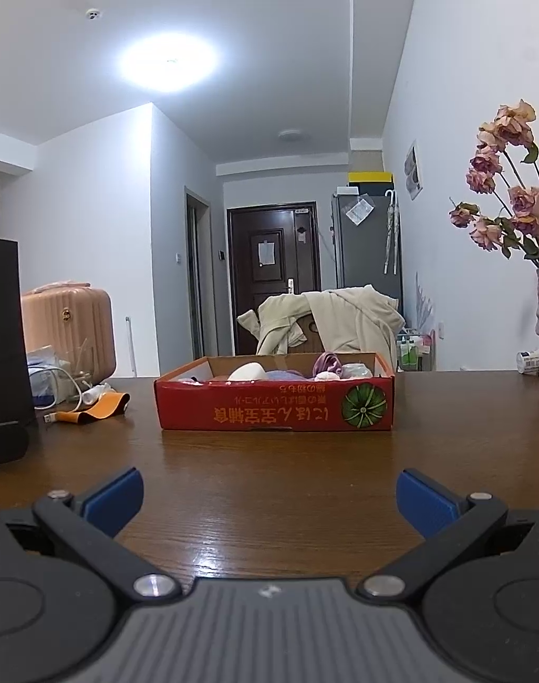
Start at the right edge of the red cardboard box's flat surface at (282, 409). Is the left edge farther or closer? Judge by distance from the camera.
farther

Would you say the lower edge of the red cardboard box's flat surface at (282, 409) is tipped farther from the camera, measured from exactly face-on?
yes

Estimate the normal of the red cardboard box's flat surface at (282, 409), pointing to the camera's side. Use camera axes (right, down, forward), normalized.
[-0.17, 0.15, -0.97]

